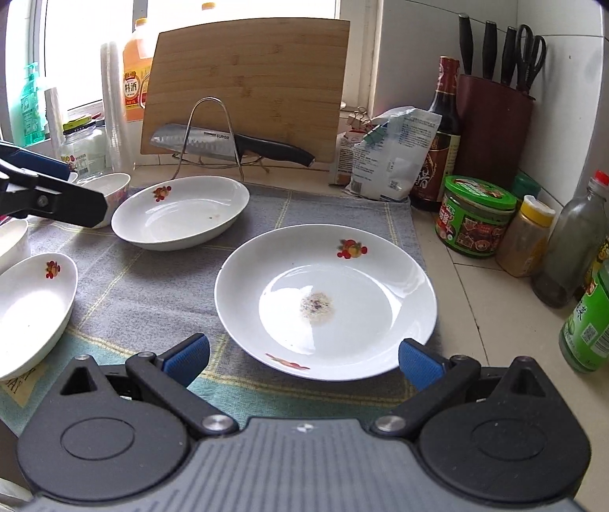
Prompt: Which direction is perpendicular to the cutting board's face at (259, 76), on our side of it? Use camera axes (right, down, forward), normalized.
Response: [-0.01, 0.36, -0.93]

